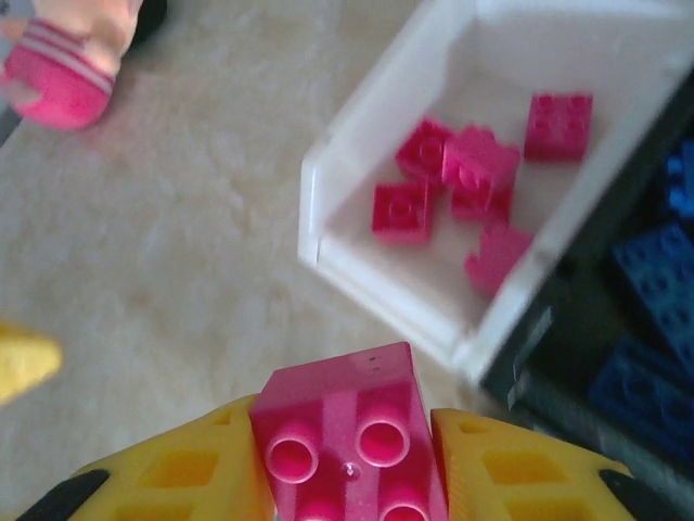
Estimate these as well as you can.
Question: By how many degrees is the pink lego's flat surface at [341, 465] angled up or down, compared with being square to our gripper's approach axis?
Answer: up by 19 degrees

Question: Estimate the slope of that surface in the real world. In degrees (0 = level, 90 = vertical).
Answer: 26 degrees

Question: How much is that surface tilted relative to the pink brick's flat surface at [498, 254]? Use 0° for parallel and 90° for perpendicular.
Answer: 28 degrees

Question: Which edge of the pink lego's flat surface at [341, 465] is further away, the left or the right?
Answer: left

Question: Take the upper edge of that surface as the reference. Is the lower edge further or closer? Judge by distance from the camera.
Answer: further

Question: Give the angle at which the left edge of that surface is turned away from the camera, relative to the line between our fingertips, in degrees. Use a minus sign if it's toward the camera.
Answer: 6

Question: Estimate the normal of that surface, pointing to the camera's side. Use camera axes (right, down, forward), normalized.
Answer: [-0.11, 0.10, -0.99]

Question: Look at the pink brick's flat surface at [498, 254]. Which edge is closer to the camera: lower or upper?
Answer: lower

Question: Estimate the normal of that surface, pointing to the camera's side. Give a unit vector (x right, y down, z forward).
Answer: [-0.38, -0.28, -0.88]

